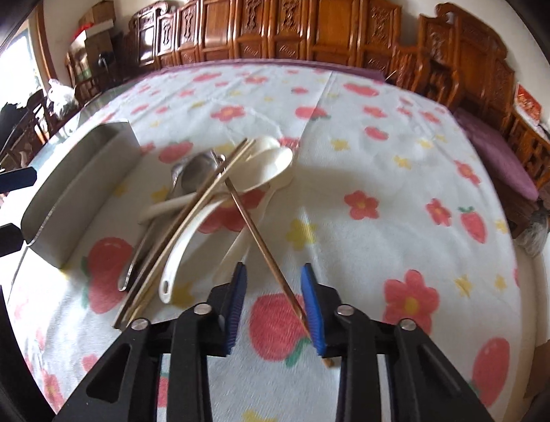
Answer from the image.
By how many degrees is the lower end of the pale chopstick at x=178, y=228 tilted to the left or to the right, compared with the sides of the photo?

Left by 35 deg.

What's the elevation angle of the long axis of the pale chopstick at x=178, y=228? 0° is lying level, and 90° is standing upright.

8 deg.

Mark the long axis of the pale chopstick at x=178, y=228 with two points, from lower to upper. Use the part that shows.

x=120, y=326 and x=251, y=137

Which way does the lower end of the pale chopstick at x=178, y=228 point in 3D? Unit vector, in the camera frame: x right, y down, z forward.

(-0.48, 0.78, -0.39)

